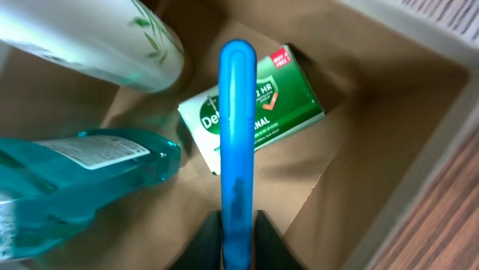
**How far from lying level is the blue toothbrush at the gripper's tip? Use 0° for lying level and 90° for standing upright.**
11°

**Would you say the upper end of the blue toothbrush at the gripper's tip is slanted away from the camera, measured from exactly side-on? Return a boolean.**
False

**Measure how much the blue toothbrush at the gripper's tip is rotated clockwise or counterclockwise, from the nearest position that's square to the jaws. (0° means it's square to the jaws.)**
0°

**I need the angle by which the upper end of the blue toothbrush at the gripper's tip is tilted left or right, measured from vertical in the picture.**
0°

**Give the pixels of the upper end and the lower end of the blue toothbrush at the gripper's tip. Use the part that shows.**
[237, 40] and [236, 269]

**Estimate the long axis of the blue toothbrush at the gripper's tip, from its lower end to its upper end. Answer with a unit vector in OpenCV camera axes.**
(0.00, -0.96, -0.28)

